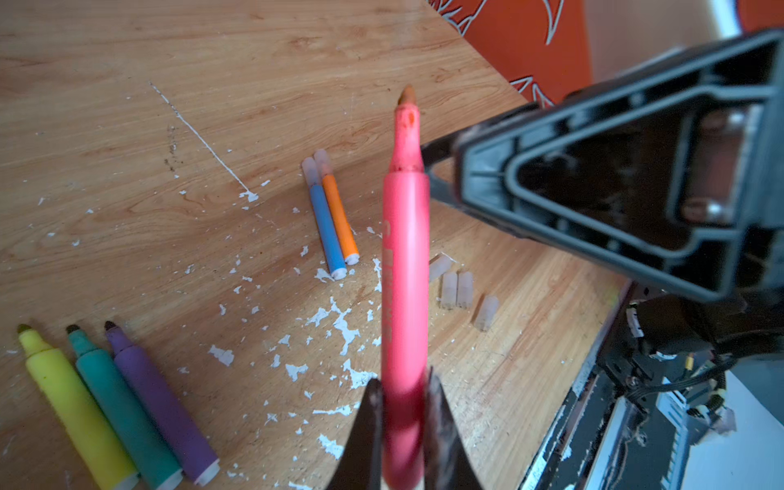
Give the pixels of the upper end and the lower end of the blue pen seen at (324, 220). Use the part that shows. (306, 157) and (341, 279)
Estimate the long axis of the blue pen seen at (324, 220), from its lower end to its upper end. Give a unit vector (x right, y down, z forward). (-0.35, -0.86, 0.36)
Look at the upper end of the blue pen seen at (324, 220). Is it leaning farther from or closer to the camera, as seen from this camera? farther from the camera
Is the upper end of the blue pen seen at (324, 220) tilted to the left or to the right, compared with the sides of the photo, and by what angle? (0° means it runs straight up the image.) 16 deg to the left
